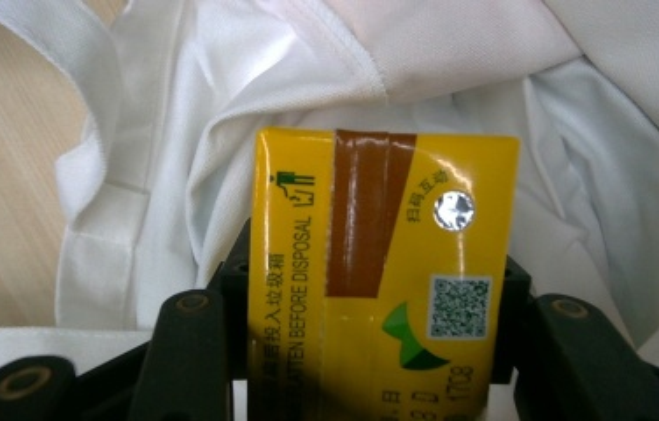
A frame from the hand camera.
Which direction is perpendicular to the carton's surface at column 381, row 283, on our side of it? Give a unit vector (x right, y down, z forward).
(0.01, 0.12, -0.99)

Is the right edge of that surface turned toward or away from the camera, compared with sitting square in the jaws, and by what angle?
toward the camera by 2 degrees

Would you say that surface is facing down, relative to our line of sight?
yep

